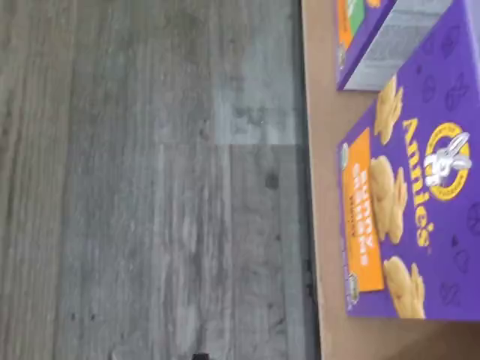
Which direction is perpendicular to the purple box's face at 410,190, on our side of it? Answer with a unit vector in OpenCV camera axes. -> (-1.00, 0.00, -0.09)
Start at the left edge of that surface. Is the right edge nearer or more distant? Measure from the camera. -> Nearer.
